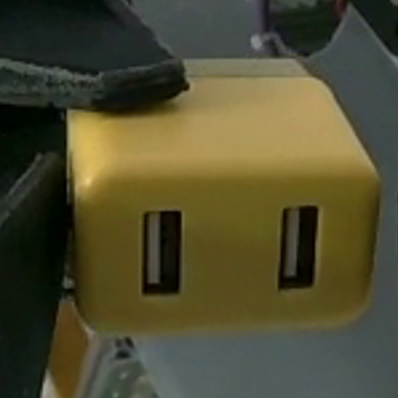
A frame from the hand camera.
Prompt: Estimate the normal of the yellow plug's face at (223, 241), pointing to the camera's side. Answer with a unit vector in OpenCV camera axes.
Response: (0.10, 0.40, -0.91)

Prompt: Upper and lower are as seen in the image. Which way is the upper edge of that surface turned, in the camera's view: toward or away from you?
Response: Toward

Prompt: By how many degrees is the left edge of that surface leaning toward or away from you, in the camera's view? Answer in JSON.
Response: {"direction": "toward", "degrees": 7}

